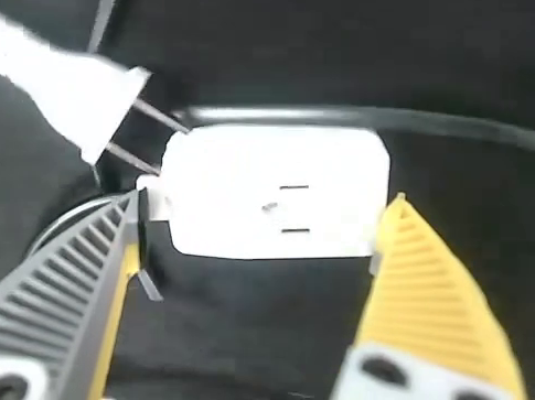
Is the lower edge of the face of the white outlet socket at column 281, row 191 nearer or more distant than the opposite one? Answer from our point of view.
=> more distant
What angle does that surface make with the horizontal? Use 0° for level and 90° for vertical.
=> 3 degrees
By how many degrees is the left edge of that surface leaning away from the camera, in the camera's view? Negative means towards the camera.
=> -8
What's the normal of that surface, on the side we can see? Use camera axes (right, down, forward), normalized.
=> x=0.10, y=0.40, z=-0.91
